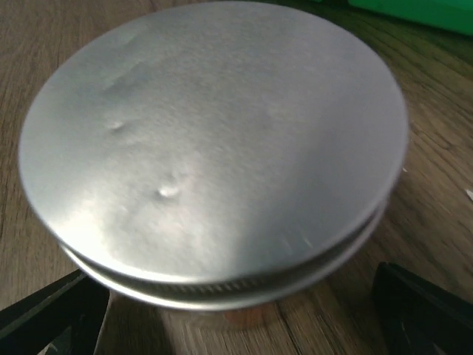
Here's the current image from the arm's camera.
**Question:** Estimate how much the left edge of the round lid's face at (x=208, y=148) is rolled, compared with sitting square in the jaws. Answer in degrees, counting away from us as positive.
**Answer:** 2

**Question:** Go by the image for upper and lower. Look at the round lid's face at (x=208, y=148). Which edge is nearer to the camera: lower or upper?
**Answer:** The lower edge

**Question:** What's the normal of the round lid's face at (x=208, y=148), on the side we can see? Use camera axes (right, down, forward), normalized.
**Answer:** x=-0.04, y=-0.54, z=-0.84

